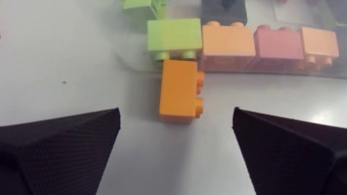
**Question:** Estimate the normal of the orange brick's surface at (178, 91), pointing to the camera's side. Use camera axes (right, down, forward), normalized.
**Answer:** (-0.02, -0.19, -0.98)

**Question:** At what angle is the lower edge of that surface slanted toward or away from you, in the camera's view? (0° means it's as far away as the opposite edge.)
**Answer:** Toward by 12°.

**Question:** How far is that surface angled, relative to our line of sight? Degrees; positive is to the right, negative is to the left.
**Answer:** 0

